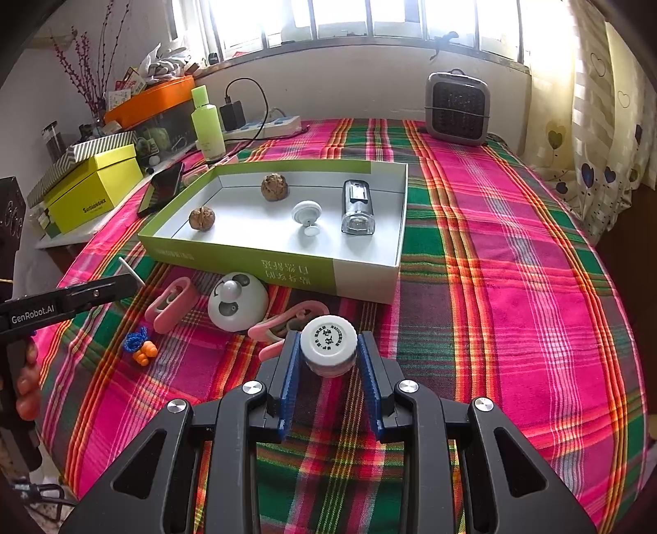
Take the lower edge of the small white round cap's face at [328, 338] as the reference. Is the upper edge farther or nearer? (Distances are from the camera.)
farther
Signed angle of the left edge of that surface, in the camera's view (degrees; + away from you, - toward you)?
4
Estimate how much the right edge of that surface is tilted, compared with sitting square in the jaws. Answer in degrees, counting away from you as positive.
-4
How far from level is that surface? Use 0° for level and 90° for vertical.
7 degrees
